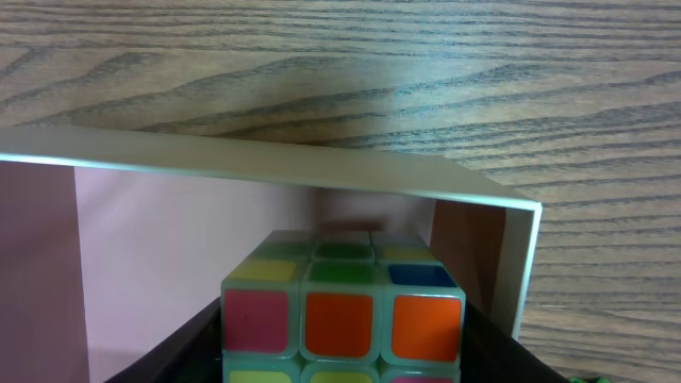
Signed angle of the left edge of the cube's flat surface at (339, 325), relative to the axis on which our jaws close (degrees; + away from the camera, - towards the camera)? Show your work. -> Normal (right, down, forward): [-0.01, 0.09, -1.00]
Line between the fingertips: [1.00, 0.01, 0.00]
Result: 1
